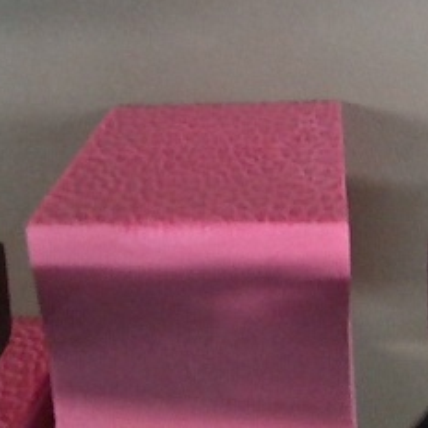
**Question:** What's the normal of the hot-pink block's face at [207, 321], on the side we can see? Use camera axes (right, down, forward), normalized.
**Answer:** x=-0.12, y=0.46, z=-0.88

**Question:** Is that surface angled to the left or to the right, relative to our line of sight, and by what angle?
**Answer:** Left by 9°

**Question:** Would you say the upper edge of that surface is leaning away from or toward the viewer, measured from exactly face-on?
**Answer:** Toward

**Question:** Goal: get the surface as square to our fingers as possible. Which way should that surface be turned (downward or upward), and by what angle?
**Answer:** Turn it up by 3°

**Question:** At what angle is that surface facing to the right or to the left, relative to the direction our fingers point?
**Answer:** Left by 4°

